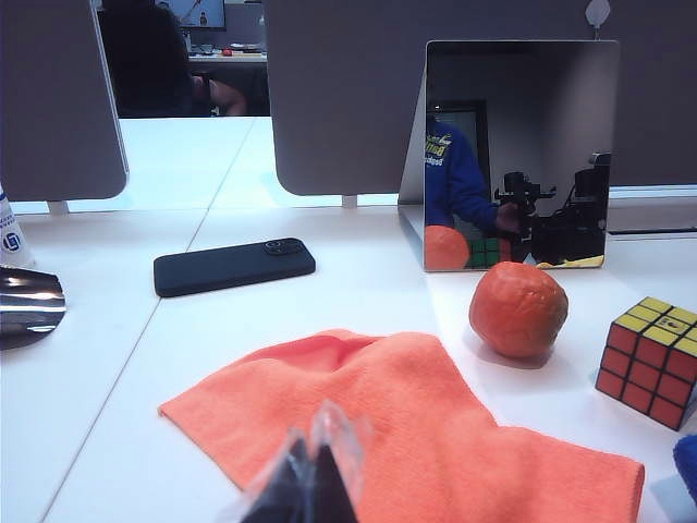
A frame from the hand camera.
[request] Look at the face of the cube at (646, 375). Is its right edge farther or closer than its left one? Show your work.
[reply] Normal (right, down, forward): [-0.78, 0.27, -0.56]
Result: Closer.
